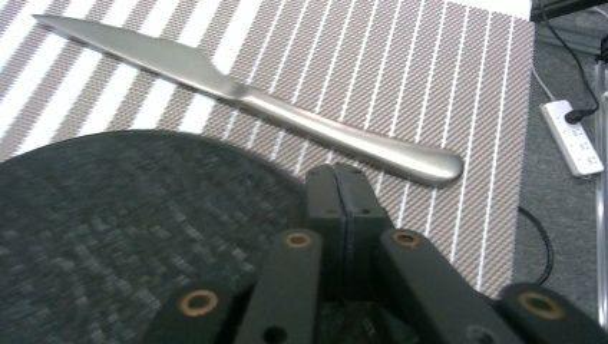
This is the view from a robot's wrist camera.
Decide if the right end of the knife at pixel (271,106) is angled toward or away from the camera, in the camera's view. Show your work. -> Ends: right (456,185); left (35,6)
Axis, left to right (right, down, forward): [0.91, 0.41, -0.11]
Result: toward the camera
